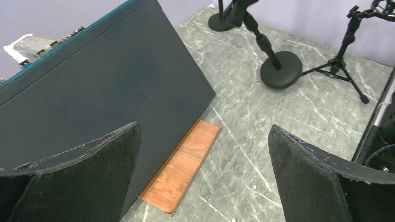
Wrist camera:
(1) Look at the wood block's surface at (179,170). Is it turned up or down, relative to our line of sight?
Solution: up
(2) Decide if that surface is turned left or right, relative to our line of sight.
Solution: left
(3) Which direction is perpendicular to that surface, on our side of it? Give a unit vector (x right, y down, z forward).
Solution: [-0.14, -0.57, -0.81]
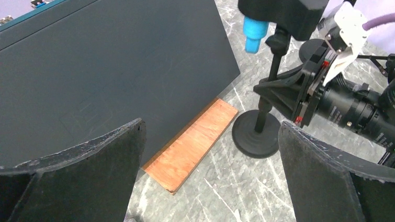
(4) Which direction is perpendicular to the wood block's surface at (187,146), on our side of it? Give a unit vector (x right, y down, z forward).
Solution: [-0.07, -0.47, -0.88]
